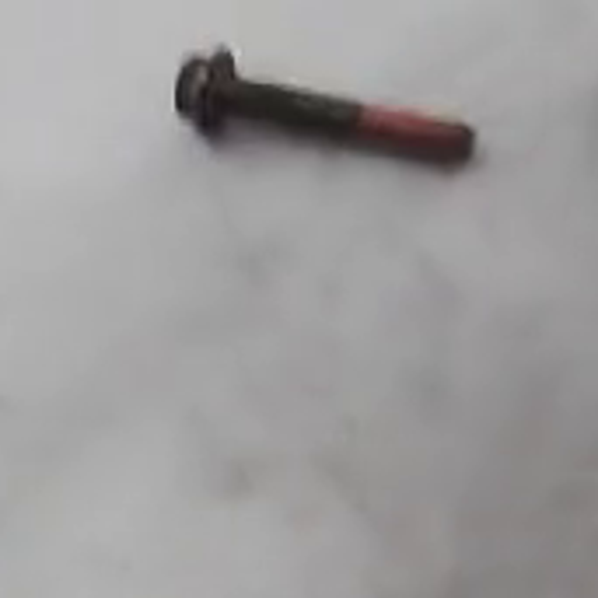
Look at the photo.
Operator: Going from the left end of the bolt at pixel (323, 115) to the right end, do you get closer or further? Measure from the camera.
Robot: closer
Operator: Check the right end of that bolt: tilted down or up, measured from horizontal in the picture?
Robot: down
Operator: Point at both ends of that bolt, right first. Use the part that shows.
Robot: (474, 146) and (175, 85)
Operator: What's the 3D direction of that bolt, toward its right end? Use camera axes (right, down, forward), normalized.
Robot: (0.91, 0.25, -0.35)
